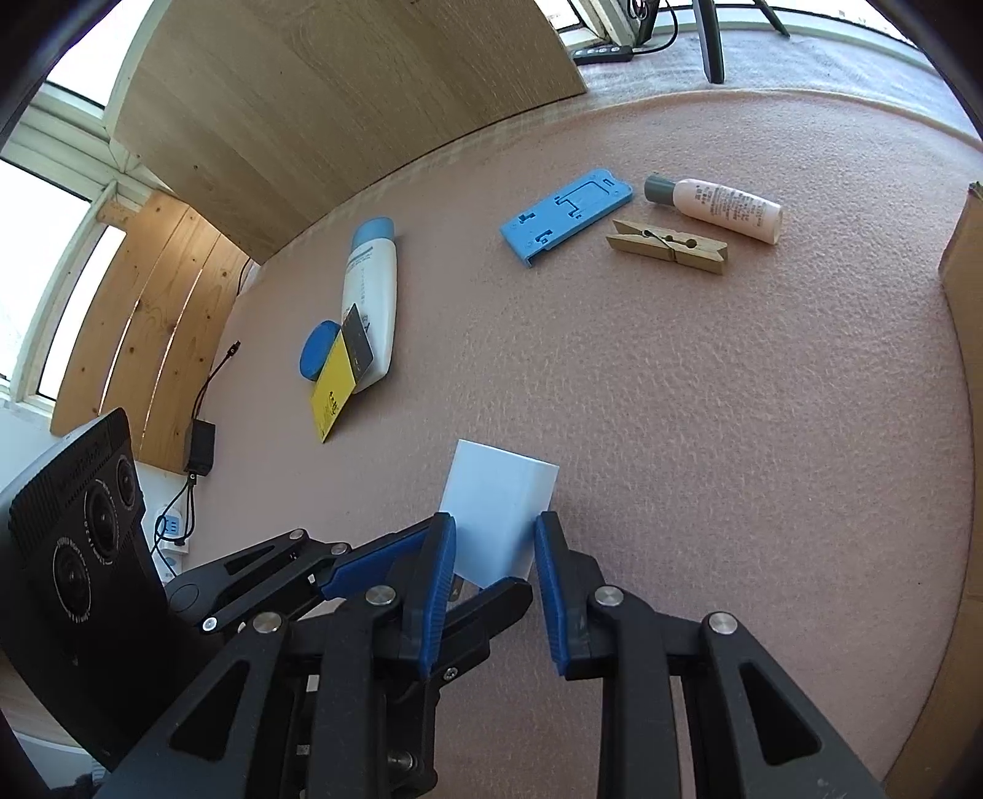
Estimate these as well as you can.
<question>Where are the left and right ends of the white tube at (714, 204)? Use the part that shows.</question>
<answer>(645, 186) and (781, 229)</answer>
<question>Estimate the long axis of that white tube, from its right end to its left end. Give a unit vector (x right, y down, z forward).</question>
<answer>[-0.60, -0.48, 0.64]</answer>
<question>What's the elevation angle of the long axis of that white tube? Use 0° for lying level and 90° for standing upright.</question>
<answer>3 degrees.</answer>
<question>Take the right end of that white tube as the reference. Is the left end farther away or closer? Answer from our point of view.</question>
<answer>Farther away.</answer>
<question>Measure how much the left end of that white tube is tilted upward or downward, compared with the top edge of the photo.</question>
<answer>Up by 17 degrees.</answer>
